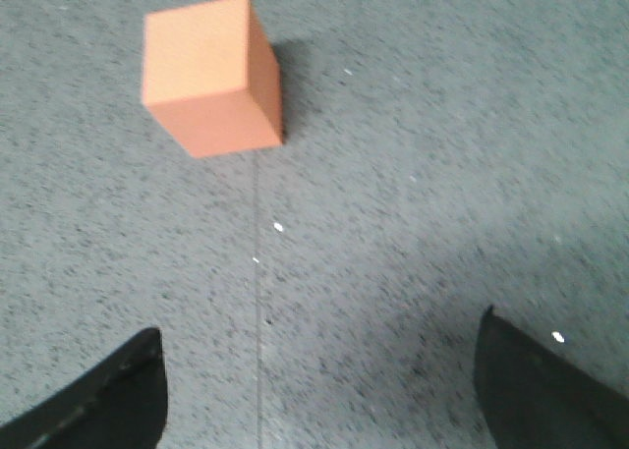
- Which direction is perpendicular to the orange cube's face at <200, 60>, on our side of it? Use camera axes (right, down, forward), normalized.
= [-0.19, -0.34, -0.92]
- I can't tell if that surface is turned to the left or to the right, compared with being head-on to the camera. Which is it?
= to the left
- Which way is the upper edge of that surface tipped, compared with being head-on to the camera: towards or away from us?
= away from us
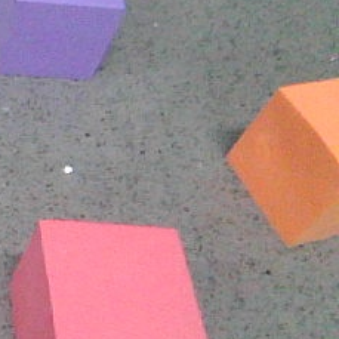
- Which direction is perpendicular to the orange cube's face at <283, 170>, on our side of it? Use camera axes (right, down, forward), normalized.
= [-0.81, 0.20, -0.56]
